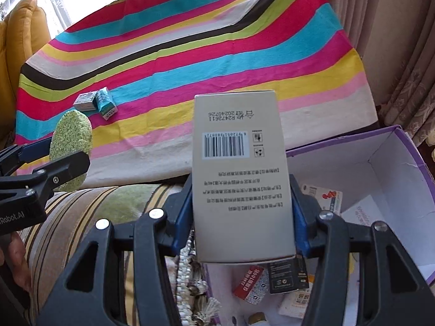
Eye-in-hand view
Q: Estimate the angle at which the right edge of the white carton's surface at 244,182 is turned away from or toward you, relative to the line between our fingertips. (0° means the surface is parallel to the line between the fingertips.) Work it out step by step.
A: Normal (right, down, forward): [-0.14, -0.20, -0.97]
Line between the fingertips: [0.99, 0.01, -0.12]
Result: 1 degree toward me.
